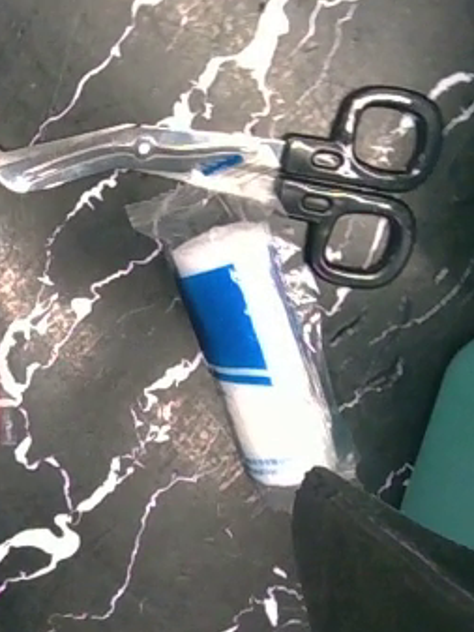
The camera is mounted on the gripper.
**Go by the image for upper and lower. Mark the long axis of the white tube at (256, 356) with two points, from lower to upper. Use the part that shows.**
(298, 485) and (214, 229)

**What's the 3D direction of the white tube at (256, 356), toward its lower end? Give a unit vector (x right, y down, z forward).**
(0.30, 0.92, 0.26)

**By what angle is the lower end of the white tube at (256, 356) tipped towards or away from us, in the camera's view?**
Away from us by 18°.

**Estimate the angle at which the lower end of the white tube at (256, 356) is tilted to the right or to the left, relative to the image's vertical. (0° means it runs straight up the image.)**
To the right by 18°.

